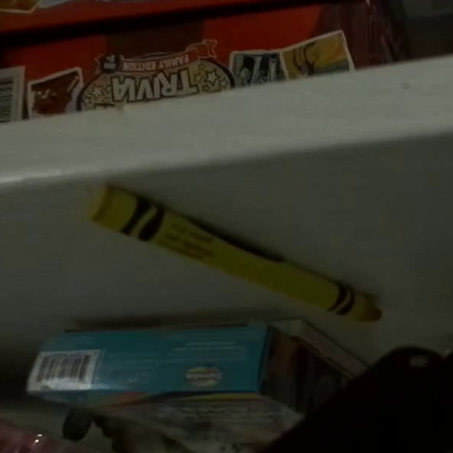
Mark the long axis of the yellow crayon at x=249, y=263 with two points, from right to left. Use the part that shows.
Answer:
x=380, y=317 and x=96, y=200
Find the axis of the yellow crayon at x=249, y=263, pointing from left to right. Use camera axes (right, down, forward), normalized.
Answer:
x=0.83, y=0.39, z=0.40
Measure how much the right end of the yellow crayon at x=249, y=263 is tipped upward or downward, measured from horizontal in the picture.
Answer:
22° downward
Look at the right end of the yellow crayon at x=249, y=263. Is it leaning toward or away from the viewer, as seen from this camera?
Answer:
away from the viewer
